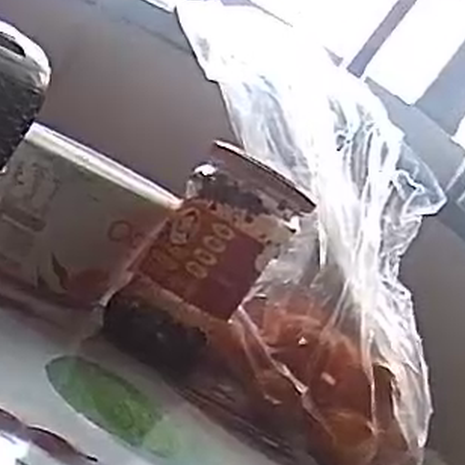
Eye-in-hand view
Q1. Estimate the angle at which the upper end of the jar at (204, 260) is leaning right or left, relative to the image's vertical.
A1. Right by 32 degrees

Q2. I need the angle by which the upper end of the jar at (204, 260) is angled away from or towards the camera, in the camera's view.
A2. Towards the camera by 7 degrees

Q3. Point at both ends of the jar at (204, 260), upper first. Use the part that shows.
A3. (265, 162) and (143, 360)

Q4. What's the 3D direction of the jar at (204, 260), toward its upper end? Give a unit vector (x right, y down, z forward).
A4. x=0.51, y=-0.86, z=-0.08

